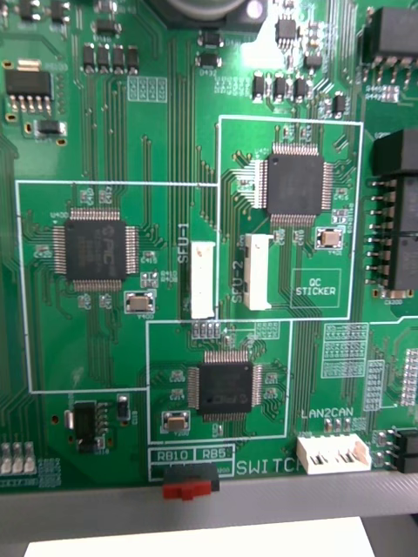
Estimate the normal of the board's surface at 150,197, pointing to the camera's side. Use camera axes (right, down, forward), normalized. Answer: (0.11, 0.14, -0.98)
